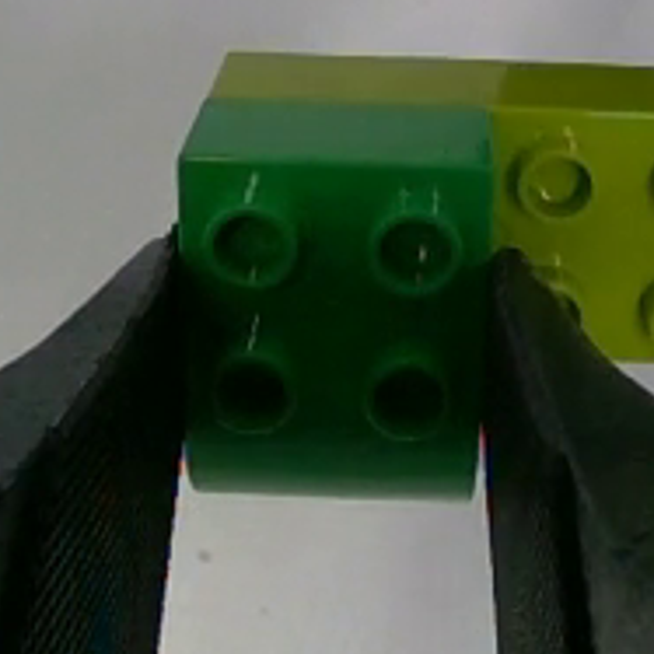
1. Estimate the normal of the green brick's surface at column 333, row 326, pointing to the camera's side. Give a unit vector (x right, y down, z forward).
x=-0.03, y=0.39, z=-0.92
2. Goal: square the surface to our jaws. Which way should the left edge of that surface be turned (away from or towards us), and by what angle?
Turn it away from us by 1 degree
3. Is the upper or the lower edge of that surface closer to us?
Upper
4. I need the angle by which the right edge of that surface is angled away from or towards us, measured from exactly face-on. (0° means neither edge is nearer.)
Towards by 2 degrees
